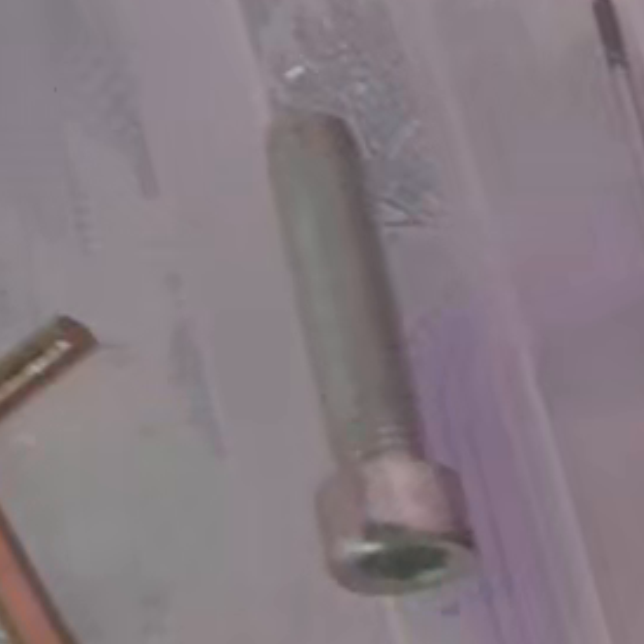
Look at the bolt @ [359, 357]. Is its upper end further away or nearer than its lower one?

further away

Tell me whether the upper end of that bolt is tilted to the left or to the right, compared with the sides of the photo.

to the left

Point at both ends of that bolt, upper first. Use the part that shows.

[305, 109] and [410, 593]

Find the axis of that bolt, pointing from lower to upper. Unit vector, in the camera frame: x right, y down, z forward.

(-0.12, -0.85, 0.50)

